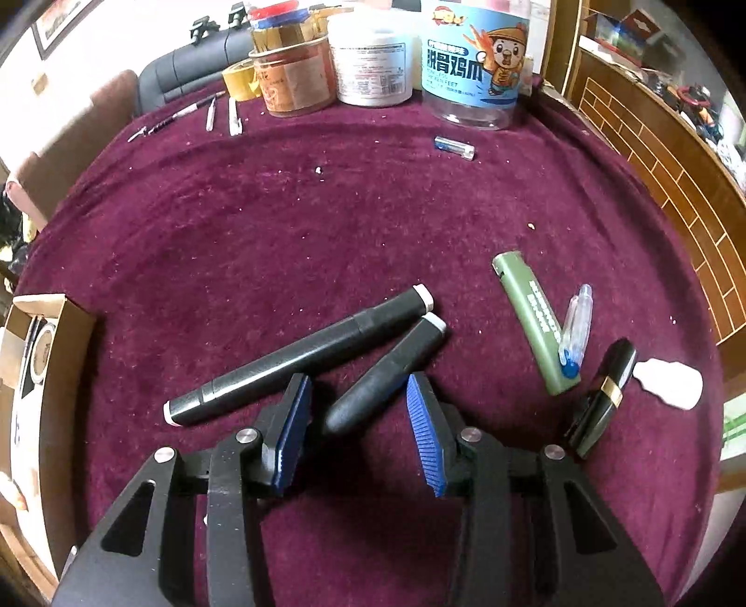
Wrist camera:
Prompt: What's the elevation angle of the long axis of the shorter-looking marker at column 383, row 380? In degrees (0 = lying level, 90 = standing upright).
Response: 1 deg.

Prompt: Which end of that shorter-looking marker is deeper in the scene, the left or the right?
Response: Right.

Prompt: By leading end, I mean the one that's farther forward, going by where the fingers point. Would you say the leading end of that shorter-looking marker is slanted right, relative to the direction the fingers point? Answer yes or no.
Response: Yes.

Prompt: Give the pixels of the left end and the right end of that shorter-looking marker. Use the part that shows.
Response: column 321, row 437 and column 441, row 319

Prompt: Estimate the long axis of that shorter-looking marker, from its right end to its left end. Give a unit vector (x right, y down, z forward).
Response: (-0.71, 0.64, -0.28)

